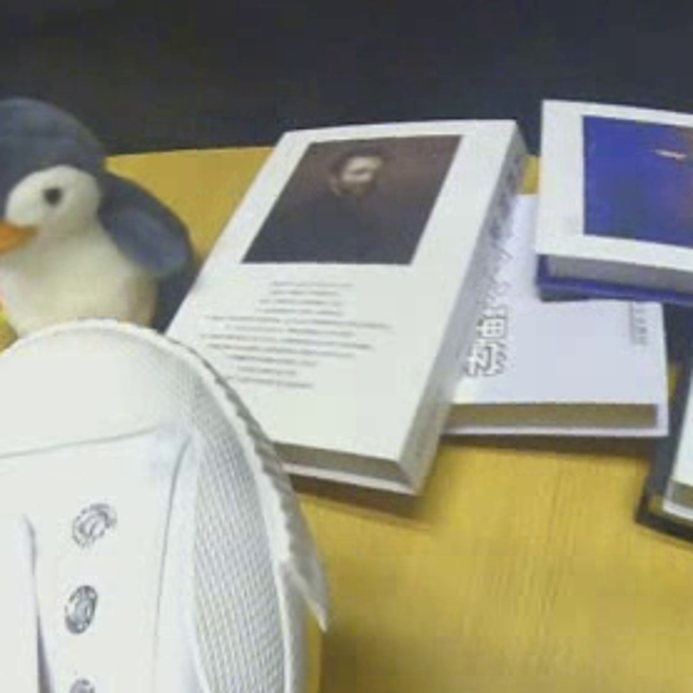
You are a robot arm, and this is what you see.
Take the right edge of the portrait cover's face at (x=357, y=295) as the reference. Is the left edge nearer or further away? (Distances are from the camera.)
further away
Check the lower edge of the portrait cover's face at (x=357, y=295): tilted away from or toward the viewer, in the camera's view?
toward the viewer
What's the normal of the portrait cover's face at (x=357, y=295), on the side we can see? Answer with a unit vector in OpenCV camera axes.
x=-0.34, y=-0.62, z=-0.71
